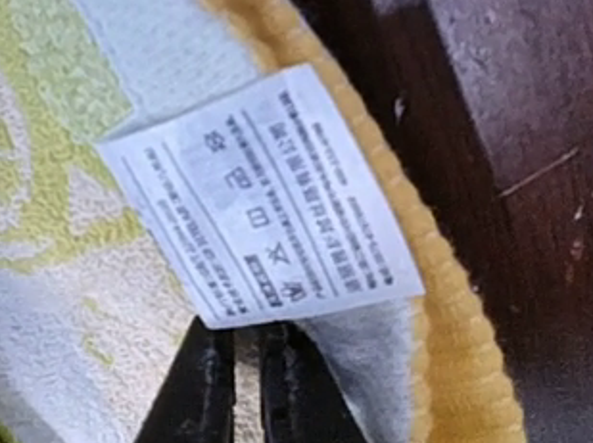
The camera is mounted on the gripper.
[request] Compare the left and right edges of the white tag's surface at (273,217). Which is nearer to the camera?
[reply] right
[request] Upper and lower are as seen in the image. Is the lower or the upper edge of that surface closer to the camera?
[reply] upper
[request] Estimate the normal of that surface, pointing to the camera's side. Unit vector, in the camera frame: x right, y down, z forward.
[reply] (-0.36, 0.47, -0.80)
